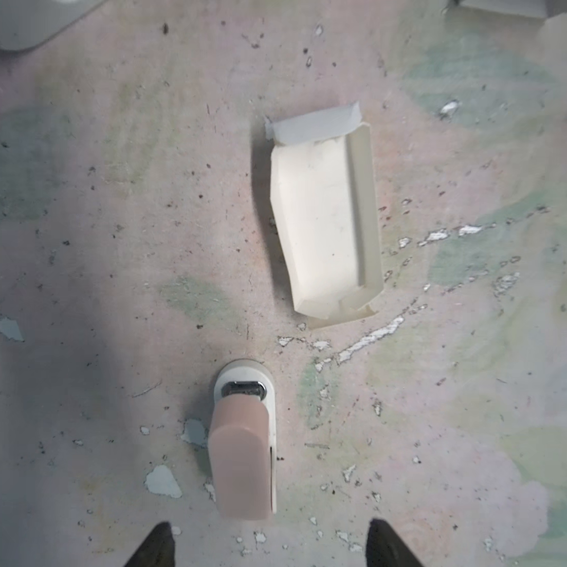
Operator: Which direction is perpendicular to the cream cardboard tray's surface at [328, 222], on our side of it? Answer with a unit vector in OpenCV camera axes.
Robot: [0.02, 0.23, -0.97]
